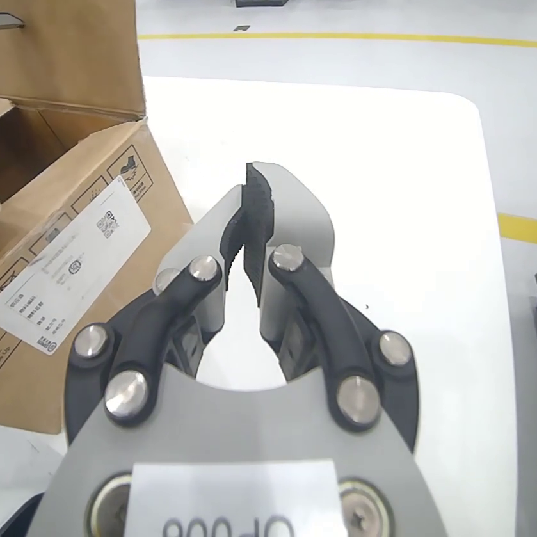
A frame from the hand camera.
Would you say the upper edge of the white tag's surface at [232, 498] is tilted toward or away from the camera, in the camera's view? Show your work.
Normal (right, down, forward): x=0.04, y=-0.70, z=-0.72
Result: Away from the camera.
